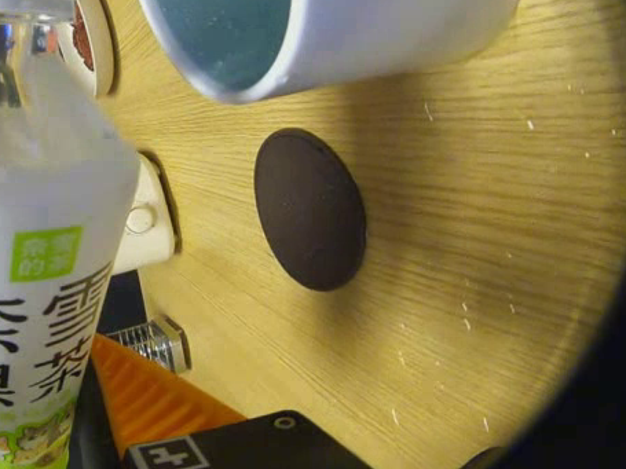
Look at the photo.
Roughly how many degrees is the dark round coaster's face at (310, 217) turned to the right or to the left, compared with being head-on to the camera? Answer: to the left by 49 degrees
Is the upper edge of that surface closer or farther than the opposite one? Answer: closer
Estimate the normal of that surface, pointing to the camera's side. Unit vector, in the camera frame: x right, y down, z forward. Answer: [-0.72, 0.34, -0.61]
